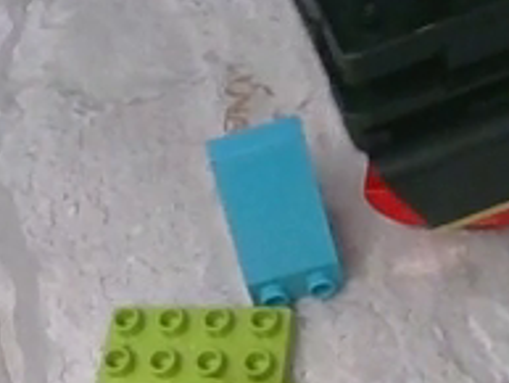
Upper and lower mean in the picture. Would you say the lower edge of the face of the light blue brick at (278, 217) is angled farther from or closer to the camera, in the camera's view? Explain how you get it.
Normal (right, down, forward): x=-0.06, y=0.14, z=-0.99
Result: Farther.
